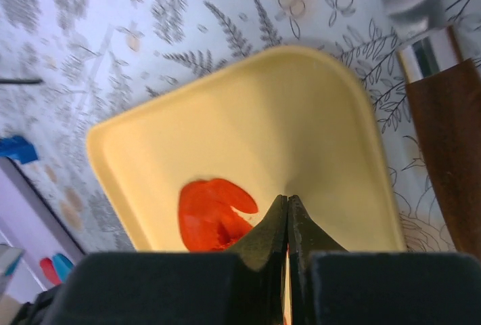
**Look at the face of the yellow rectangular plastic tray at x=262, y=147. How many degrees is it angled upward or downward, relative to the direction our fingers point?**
24 degrees up

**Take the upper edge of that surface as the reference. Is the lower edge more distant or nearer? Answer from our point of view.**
more distant

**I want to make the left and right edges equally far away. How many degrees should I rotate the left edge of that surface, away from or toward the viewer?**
turn it 36 degrees toward the viewer

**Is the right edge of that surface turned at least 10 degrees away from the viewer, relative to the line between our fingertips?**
no

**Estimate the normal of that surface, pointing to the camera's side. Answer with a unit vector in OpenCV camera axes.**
[-0.60, 0.38, -0.70]

